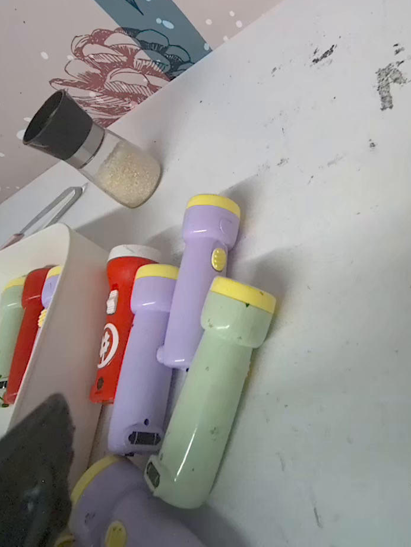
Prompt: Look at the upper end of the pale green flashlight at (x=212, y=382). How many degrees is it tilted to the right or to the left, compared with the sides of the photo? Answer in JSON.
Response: {"direction": "right", "degrees": 19}

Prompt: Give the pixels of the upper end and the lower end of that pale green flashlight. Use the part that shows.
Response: (x=246, y=284) and (x=171, y=504)

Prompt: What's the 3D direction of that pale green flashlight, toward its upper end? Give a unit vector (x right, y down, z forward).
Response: (0.36, -0.93, 0.05)

